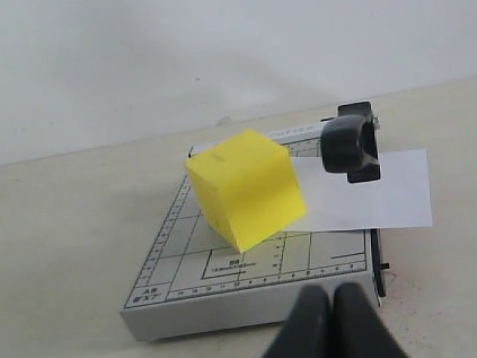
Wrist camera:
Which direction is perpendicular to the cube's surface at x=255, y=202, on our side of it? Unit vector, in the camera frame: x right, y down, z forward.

[0.44, 0.33, -0.84]

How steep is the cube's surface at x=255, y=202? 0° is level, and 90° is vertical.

89°.

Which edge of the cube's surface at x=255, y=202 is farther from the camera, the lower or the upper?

Lower.

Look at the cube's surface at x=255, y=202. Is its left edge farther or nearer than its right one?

Nearer.

